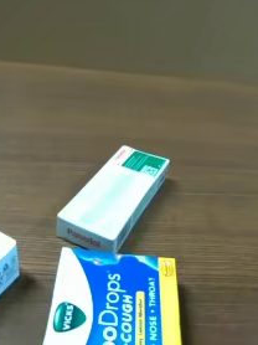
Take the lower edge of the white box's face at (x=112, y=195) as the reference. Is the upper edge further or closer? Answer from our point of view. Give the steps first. Normal (right, down, forward): [0.10, -0.78, -0.62]
Result: further
